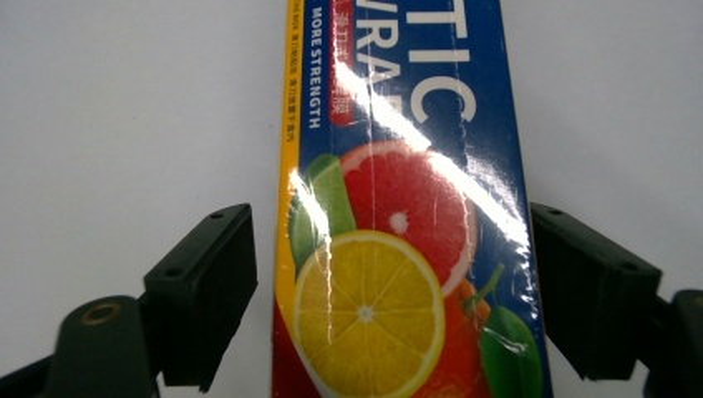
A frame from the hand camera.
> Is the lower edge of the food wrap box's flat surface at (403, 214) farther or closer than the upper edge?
closer
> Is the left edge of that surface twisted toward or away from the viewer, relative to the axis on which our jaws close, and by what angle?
6° away
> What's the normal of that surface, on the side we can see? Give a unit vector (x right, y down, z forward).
(-0.09, -0.25, -0.97)
